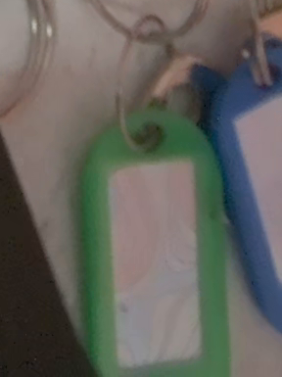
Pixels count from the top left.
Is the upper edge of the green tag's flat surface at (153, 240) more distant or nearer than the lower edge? Nearer.
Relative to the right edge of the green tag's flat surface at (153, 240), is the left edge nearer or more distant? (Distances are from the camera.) Nearer.
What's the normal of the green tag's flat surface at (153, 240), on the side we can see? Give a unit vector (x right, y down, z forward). [0.41, 0.45, -0.79]
